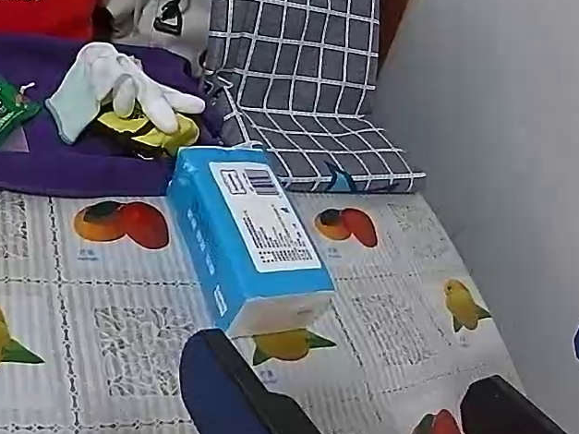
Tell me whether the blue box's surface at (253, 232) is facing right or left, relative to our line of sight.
right

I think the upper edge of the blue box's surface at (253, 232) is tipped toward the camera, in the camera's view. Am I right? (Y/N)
N

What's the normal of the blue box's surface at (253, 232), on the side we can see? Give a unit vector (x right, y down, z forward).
(0.43, -0.67, -0.61)

